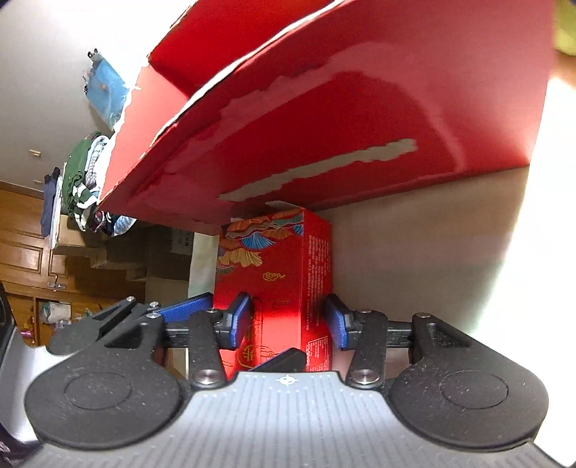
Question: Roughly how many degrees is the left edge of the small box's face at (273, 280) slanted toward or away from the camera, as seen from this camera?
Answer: away from the camera by 39°

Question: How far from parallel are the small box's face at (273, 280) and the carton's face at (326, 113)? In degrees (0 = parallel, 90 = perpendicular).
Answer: 90°

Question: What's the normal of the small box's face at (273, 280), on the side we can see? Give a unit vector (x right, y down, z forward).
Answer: [-0.58, -0.19, -0.79]

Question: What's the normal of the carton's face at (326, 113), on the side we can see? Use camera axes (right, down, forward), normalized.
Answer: [0.01, 0.97, -0.24]

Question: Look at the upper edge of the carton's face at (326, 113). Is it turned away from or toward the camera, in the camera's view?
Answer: toward the camera

